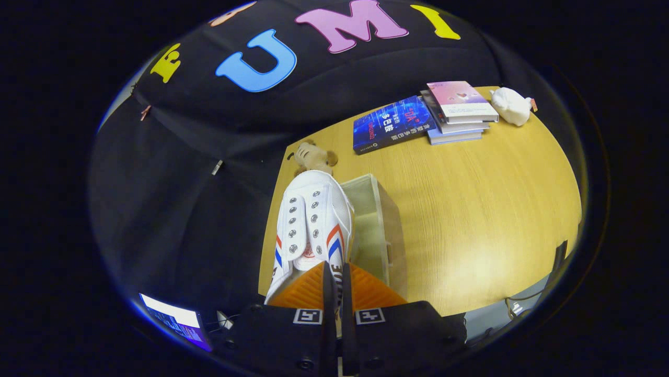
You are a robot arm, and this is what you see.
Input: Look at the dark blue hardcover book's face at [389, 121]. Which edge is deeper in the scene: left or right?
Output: Left.
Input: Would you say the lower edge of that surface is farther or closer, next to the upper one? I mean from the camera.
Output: Closer.
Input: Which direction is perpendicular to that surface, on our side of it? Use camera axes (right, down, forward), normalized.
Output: [-0.65, -0.39, -0.65]
